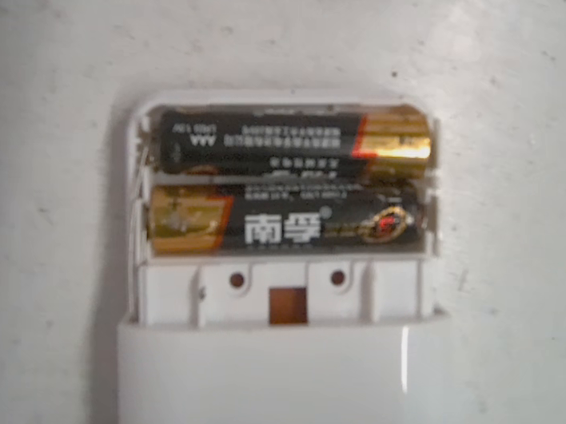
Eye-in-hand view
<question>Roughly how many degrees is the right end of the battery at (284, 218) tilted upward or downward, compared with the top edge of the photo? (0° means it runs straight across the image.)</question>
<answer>Up by 1°.</answer>
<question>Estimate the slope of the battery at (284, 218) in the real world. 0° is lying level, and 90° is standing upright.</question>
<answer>4°.</answer>
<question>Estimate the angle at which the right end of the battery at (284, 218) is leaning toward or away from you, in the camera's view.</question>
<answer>Away by 6°.</answer>
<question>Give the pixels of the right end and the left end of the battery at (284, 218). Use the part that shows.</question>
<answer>(424, 215) and (148, 222)</answer>
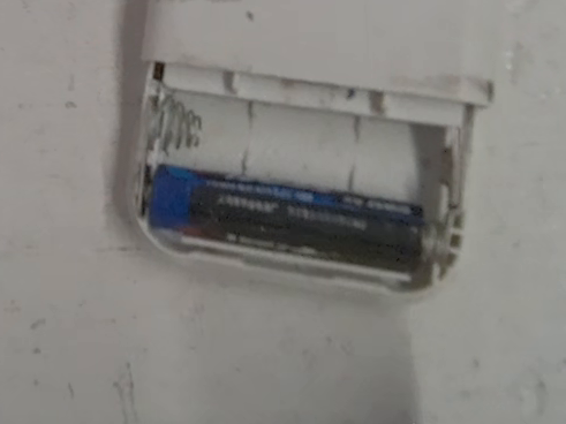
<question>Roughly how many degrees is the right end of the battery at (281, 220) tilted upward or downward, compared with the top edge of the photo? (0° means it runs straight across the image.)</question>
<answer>Down by 10°.</answer>
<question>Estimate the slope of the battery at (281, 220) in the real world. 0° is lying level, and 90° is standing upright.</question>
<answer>3°.</answer>
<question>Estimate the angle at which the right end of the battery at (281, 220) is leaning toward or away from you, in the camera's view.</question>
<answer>Away by 3°.</answer>
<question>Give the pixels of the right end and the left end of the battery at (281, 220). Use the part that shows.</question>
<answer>(424, 244) and (148, 198)</answer>
